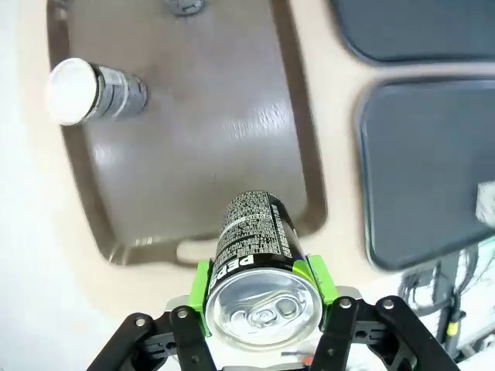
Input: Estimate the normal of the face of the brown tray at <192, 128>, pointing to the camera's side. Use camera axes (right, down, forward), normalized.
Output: [-0.02, 0.27, -0.96]
